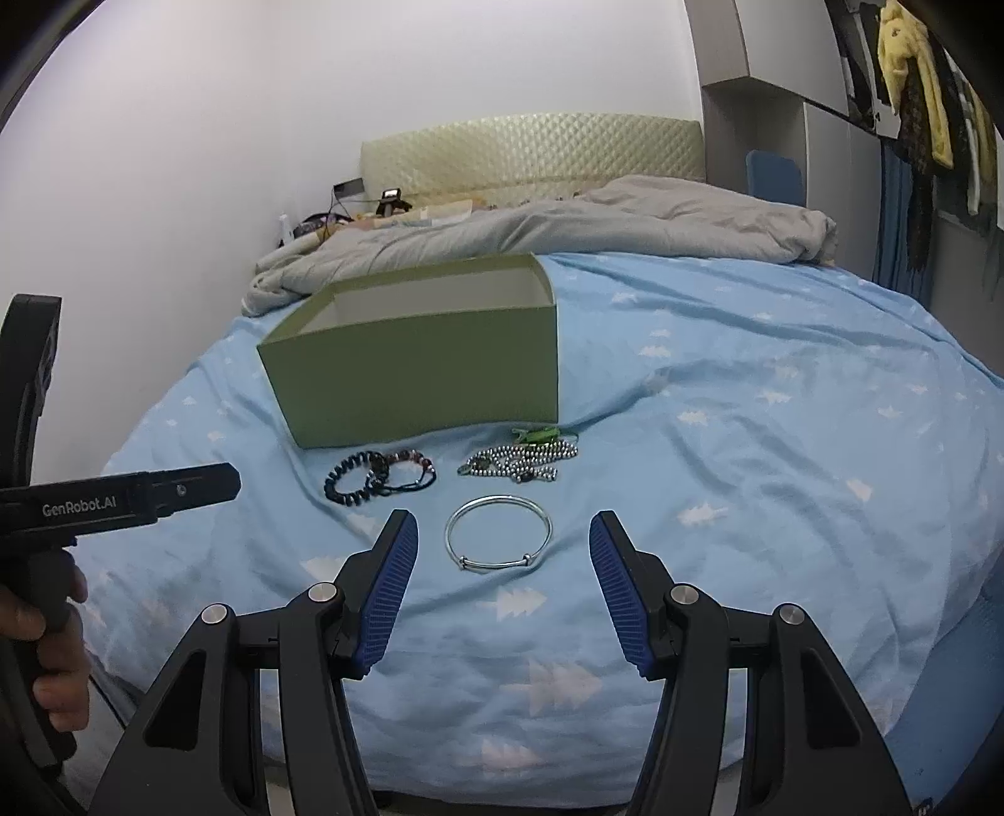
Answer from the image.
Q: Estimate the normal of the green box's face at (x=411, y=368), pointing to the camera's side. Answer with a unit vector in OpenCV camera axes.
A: x=0.01, y=0.52, z=-0.85
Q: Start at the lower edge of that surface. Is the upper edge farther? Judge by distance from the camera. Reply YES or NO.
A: NO
